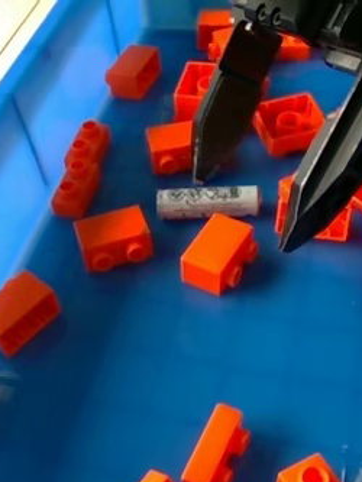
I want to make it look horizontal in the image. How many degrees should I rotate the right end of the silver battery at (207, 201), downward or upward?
turn it down by 4°
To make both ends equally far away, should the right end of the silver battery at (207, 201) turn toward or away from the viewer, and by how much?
turn it away from the viewer by 4°
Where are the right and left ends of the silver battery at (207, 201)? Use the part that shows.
(260, 198) and (156, 205)
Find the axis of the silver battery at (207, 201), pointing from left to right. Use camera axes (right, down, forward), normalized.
[0.99, -0.06, -0.12]
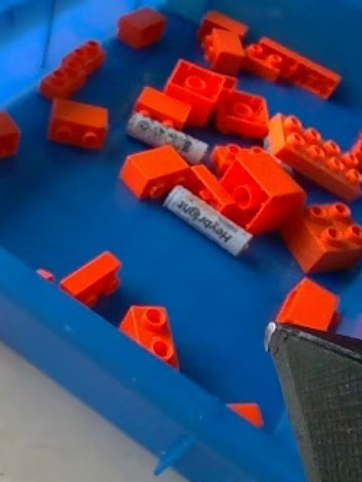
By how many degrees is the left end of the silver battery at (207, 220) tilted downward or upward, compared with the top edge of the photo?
up by 36°
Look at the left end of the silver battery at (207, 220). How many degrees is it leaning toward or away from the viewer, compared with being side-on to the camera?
away by 5°
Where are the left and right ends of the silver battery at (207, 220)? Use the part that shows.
(169, 193) and (245, 248)
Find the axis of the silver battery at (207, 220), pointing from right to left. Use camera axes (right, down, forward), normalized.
[-0.79, -0.60, 0.10]
